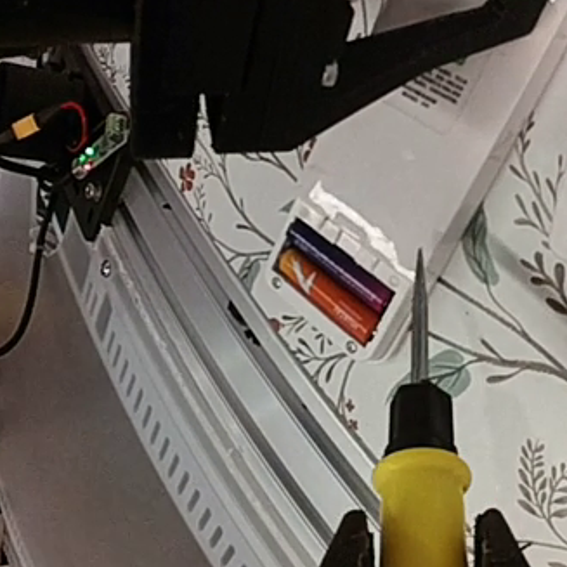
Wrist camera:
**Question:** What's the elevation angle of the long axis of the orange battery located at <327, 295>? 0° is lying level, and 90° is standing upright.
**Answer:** 8°

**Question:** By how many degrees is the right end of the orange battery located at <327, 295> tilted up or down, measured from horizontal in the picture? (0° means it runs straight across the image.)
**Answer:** 40° down

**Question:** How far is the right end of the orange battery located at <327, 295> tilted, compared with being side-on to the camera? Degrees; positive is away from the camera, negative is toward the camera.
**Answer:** -28

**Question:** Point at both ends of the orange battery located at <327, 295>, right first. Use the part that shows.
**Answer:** <374, 334> and <280, 255>

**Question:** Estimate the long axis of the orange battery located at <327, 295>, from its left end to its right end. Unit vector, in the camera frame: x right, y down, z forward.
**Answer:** (0.64, 0.56, -0.52)

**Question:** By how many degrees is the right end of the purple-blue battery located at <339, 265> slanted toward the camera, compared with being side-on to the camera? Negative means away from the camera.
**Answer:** 28

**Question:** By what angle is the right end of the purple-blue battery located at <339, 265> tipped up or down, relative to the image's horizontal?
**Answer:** 38° down

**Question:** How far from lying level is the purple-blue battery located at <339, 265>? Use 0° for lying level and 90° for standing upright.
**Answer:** 8°

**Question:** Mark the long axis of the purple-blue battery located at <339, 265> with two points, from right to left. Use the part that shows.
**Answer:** <389, 304> and <289, 226>

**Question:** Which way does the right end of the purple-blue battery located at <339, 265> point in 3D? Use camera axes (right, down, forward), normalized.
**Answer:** (0.65, 0.55, -0.52)

